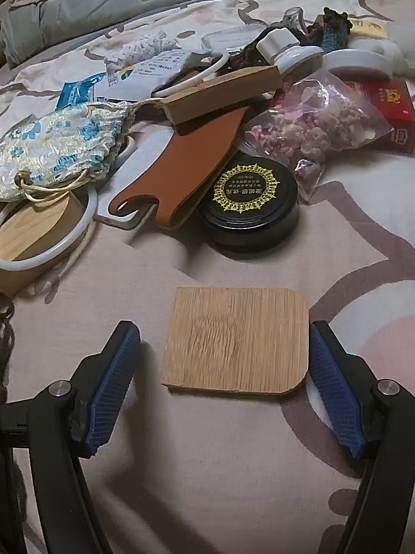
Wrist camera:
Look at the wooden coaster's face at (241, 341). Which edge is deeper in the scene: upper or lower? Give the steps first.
Normal (right, down, forward): (-0.25, -0.46, -0.85)
Result: the upper edge
